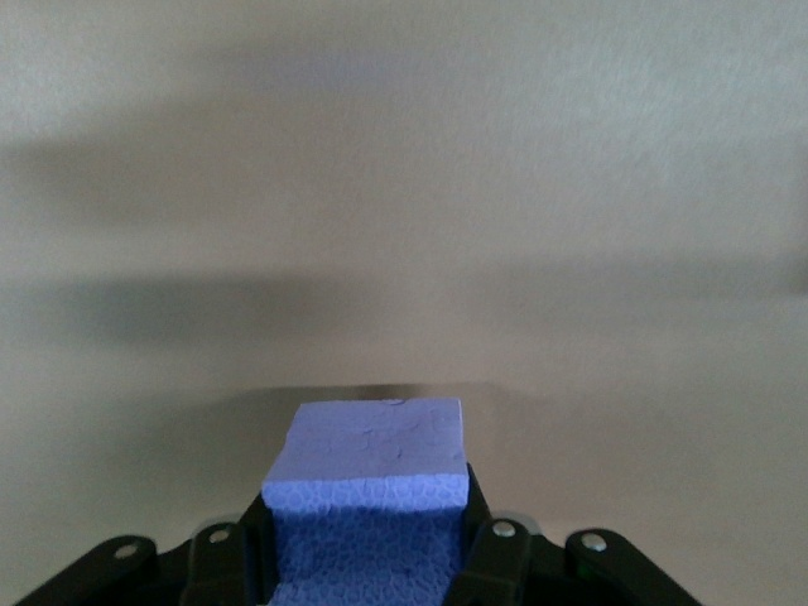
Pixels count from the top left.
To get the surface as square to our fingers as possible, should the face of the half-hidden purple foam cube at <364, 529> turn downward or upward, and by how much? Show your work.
Normal (right, down, forward): x=0.00, y=0.07, z=-1.00
Fingers: x=0.00, y=-0.11, z=0.99
Result: Turn it downward by 2 degrees

